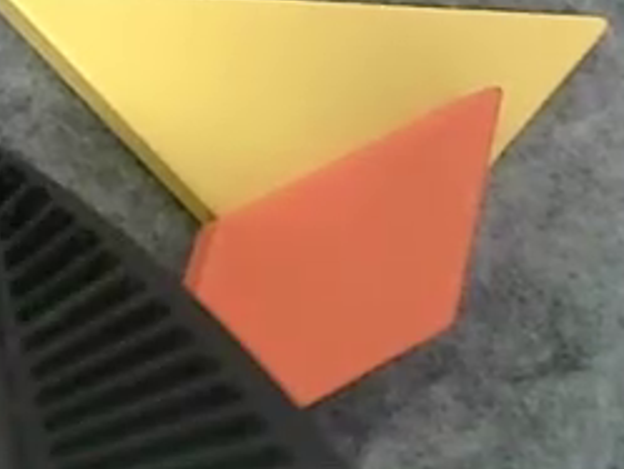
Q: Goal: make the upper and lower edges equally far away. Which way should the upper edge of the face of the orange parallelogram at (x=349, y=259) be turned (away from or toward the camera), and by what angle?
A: Turn it 7° toward the camera.
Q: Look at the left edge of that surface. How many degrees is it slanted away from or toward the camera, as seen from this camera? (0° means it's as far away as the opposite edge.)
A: 25° toward.
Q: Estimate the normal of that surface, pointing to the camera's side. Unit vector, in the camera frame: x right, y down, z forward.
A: x=0.39, y=-0.13, z=-0.91
